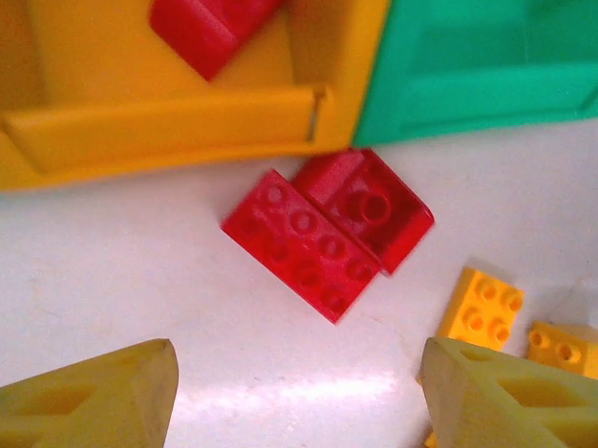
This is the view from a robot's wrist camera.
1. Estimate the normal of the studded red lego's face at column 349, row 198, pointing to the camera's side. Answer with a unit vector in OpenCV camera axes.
x=0.19, y=0.10, z=-0.98
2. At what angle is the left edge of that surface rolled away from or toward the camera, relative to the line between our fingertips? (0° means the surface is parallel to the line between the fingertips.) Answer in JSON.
{"direction": "toward", "degrees": 11}
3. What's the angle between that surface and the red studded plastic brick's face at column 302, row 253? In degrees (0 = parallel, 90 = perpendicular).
2°
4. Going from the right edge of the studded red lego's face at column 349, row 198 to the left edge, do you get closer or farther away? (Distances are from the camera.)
Closer
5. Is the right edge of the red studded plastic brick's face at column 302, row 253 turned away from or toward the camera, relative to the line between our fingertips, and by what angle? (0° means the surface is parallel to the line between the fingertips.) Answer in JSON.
{"direction": "away", "degrees": 9}
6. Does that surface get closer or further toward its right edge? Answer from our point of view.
Further
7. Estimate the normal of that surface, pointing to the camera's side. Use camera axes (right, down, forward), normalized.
x=0.16, y=0.13, z=-0.98
